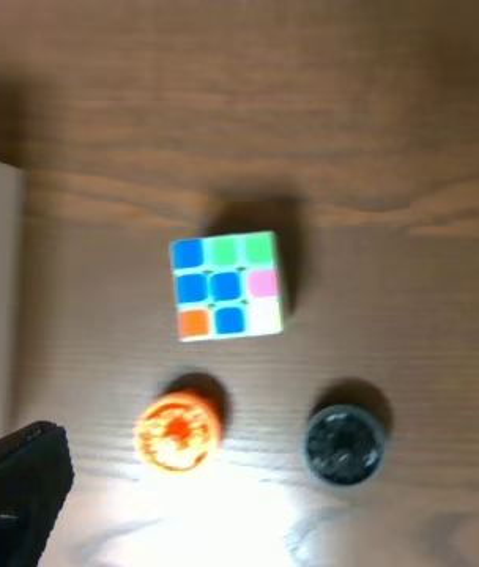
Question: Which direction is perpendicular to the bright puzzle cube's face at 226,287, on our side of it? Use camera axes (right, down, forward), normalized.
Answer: x=-0.17, y=0.02, z=-0.99

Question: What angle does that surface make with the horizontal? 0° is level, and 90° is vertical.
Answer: 0 degrees

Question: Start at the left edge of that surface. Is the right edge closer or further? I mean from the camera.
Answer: closer

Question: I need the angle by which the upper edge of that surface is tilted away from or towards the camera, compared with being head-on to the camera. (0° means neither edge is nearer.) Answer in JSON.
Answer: {"direction": "towards", "degrees": 2}

